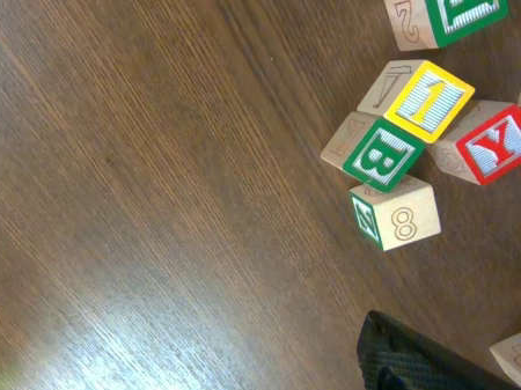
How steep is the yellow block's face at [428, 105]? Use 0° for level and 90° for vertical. 1 degree
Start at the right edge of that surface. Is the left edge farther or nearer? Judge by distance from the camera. nearer
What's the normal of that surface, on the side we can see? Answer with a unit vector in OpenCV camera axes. (0.21, 0.30, -0.93)
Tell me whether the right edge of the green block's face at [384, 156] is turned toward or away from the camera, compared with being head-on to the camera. away
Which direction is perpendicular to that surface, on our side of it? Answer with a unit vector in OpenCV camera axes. (0.18, 0.31, -0.93)
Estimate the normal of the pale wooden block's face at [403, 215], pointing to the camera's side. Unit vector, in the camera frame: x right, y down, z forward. (0.21, 0.31, -0.93)
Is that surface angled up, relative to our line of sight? no
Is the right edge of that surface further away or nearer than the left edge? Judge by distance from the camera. further away
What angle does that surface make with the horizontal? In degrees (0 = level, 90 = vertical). 0 degrees
